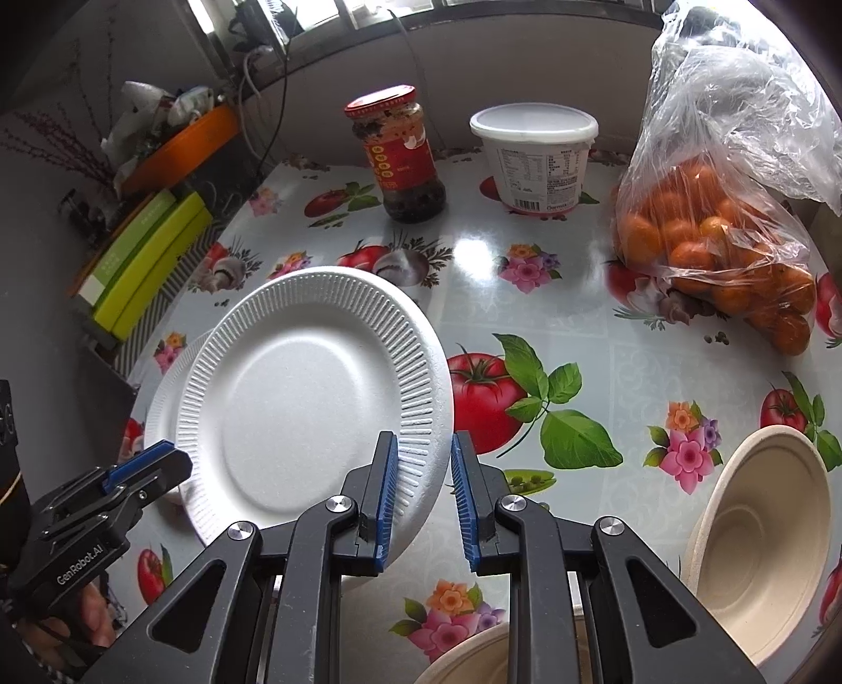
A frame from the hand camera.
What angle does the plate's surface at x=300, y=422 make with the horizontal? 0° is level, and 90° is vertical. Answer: 9 degrees
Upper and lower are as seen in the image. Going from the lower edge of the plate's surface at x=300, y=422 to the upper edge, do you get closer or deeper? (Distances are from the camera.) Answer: deeper
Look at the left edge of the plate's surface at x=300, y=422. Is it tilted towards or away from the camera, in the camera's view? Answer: away
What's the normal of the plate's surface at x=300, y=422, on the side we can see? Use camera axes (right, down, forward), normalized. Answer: [-0.26, -0.41, -0.87]
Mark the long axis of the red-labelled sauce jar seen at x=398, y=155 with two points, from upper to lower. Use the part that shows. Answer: x=376, y=91 and x=420, y=221
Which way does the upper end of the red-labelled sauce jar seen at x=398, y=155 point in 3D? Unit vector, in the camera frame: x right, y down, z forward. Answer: [-0.25, -0.57, -0.78]
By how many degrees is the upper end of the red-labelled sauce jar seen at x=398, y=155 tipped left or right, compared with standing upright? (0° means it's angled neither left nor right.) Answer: 1 degree right
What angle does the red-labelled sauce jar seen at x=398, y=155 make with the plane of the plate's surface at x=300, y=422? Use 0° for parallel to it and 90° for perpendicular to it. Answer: 79 degrees
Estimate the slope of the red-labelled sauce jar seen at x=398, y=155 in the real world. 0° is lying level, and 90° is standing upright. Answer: 89 degrees
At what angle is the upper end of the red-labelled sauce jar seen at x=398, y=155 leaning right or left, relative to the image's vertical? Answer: 19 degrees left
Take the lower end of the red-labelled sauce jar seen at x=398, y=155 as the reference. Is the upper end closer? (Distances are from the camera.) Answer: yes
